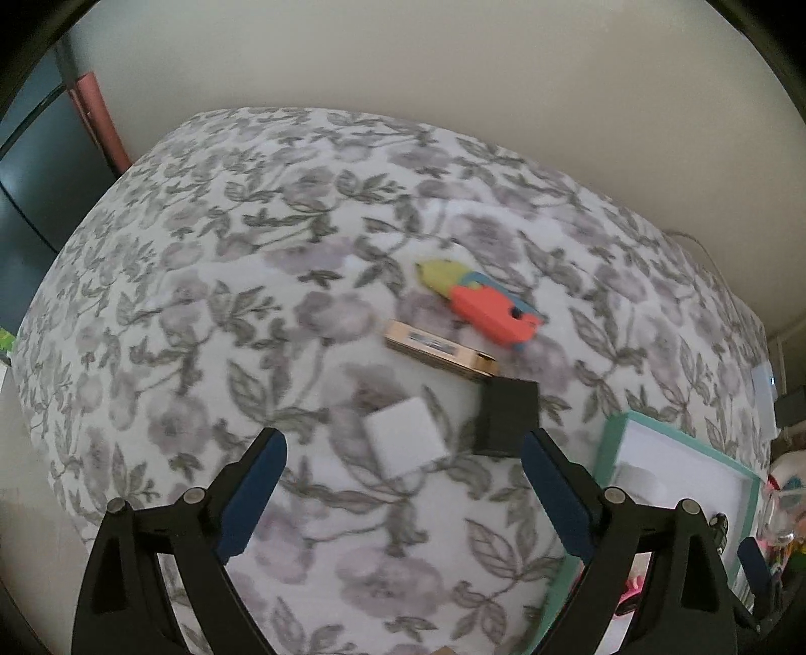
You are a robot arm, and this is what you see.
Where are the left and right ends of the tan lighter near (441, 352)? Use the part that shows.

(385, 330) and (496, 374)

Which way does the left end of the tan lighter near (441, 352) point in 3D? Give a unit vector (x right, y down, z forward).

[-0.93, -0.35, 0.14]

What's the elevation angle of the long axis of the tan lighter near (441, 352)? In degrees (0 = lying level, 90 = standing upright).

1°.

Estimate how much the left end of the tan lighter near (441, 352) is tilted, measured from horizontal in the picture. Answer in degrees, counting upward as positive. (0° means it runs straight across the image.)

21

